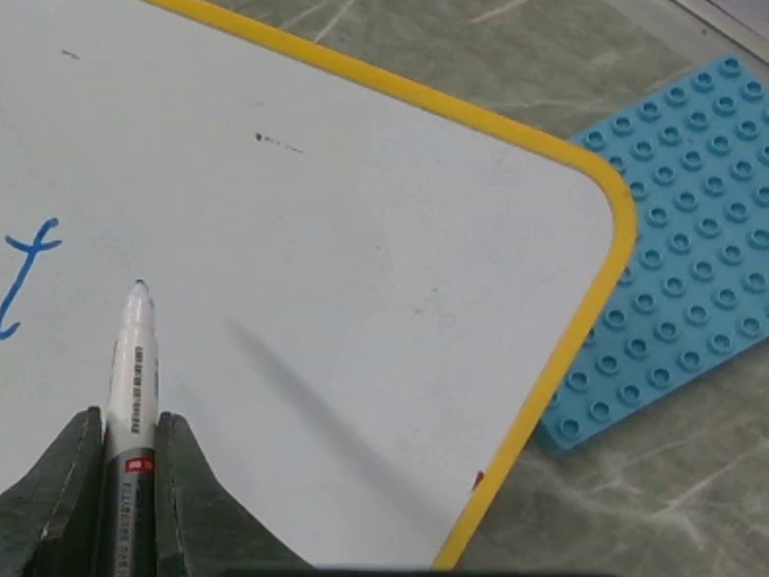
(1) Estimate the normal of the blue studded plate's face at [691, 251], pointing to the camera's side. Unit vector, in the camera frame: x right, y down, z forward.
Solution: [0.15, -0.36, -0.92]
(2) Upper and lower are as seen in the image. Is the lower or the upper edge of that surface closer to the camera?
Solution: Lower.
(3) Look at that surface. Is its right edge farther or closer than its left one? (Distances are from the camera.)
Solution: Farther.
